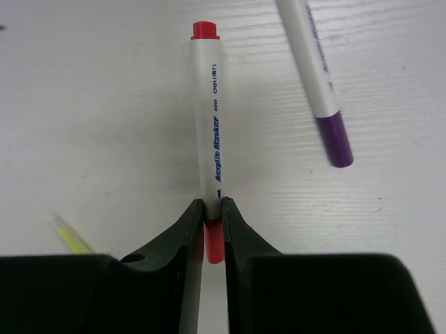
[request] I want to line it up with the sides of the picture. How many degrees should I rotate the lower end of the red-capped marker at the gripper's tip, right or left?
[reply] turn it 2 degrees left
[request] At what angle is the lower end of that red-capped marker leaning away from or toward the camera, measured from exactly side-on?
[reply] 13 degrees away
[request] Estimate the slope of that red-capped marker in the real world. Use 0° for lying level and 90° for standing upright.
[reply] 4 degrees
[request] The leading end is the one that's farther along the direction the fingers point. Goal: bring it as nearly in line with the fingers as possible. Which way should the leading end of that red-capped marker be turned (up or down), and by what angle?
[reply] turn it 56 degrees down
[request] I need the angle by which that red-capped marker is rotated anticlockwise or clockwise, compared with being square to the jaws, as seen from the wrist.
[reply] 1 degree anticlockwise
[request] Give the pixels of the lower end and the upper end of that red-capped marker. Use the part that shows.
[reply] column 214, row 263 and column 204, row 21
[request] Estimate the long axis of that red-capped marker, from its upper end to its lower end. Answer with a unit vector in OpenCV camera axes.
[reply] x=0.03, y=0.96, z=0.26
